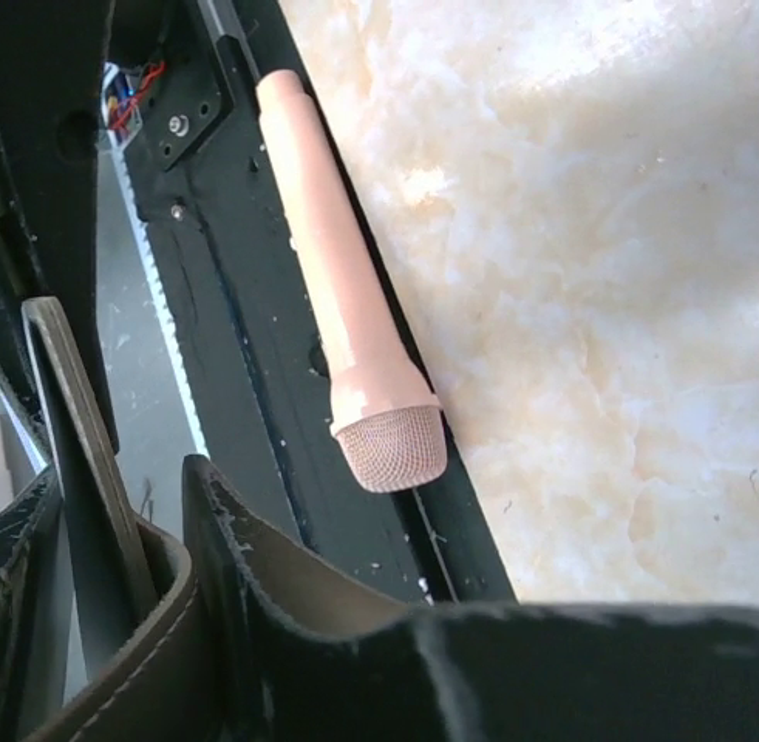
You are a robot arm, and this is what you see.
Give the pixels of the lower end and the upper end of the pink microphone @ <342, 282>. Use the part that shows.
<411, 487> and <270, 74>
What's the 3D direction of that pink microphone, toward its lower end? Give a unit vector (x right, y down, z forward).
x=0.29, y=0.90, z=-0.32
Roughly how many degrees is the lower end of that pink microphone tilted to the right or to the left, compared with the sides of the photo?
19° right
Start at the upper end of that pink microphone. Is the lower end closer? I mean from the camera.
yes
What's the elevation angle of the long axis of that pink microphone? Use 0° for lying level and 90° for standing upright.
7°
